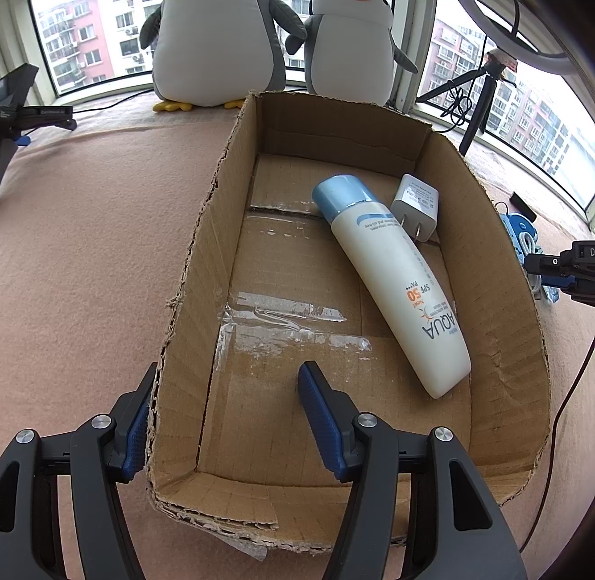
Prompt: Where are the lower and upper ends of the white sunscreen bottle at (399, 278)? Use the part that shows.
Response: (454, 389) and (326, 177)

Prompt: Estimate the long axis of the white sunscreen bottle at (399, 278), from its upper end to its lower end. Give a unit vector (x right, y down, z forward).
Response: x=0.43, y=0.83, z=-0.35

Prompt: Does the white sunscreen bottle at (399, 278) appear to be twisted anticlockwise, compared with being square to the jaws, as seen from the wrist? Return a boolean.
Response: True

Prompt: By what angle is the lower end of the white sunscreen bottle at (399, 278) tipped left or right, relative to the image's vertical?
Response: Right by 31 deg

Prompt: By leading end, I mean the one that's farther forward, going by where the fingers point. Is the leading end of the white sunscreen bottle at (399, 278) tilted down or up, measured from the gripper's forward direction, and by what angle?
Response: Up by 48 deg

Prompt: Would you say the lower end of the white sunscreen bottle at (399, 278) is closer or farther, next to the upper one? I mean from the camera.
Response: Closer

